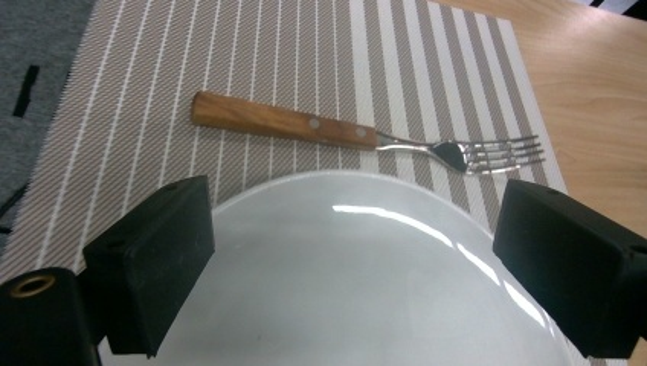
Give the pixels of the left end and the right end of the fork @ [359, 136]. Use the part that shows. [191, 107] and [541, 169]
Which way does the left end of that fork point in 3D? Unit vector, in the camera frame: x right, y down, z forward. x=-0.94, y=-0.11, z=-0.32
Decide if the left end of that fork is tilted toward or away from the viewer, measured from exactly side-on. toward
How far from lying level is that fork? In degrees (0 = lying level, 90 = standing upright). 5°
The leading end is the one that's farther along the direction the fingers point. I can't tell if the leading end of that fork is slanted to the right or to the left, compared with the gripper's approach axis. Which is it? right
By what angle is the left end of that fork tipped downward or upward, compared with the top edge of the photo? up by 10°
